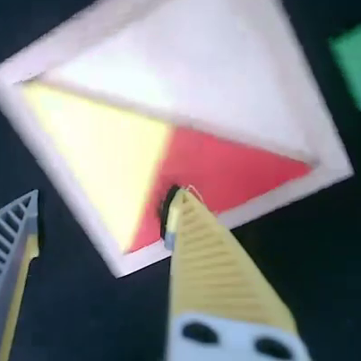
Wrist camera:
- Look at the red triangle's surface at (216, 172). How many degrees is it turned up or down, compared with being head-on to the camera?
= 17° down
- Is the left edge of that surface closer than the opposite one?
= yep
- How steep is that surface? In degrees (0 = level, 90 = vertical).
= 2°
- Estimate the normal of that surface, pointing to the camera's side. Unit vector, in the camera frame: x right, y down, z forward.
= [0.21, 0.30, -0.93]
